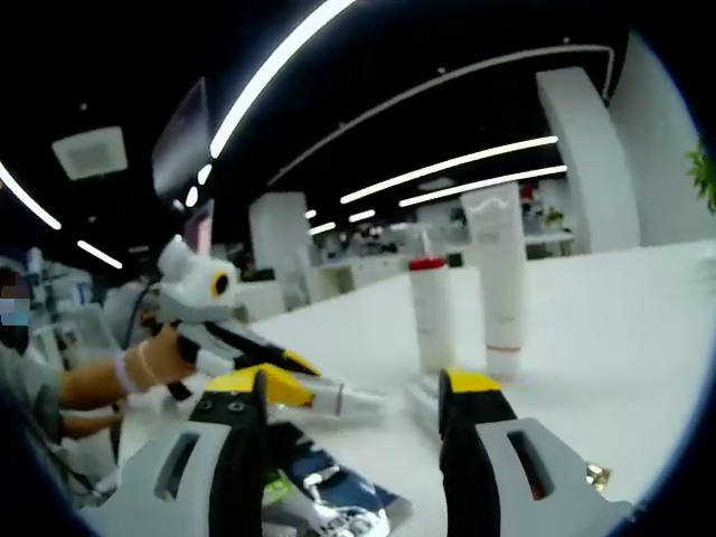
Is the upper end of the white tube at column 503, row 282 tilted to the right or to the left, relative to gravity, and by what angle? to the right by 1°
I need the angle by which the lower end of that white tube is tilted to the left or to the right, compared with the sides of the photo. to the right by 3°
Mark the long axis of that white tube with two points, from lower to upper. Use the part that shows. column 500, row 378 and column 489, row 186
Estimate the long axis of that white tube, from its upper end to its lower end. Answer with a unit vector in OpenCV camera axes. x=0.14, y=0.99, z=0.04
